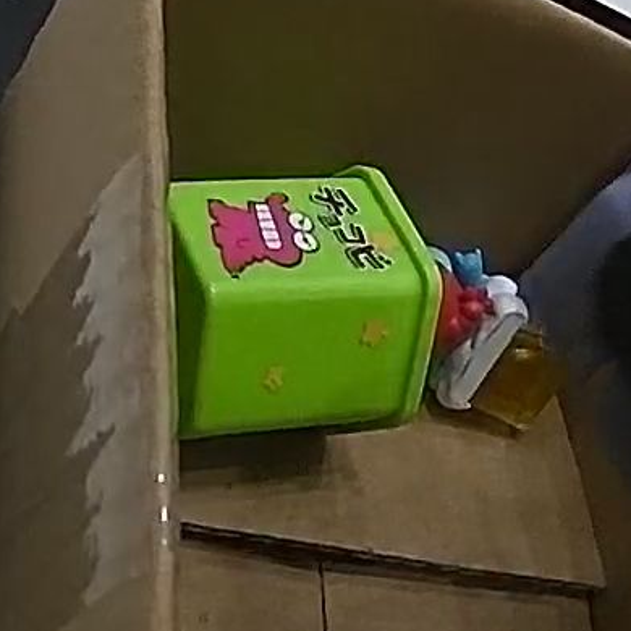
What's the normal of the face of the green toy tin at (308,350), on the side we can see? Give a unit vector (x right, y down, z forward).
x=0.35, y=0.49, z=-0.80

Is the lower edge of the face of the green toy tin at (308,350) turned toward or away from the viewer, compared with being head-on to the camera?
away from the viewer

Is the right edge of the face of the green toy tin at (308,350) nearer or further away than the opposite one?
further away

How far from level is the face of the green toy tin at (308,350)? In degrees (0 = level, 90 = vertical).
60°

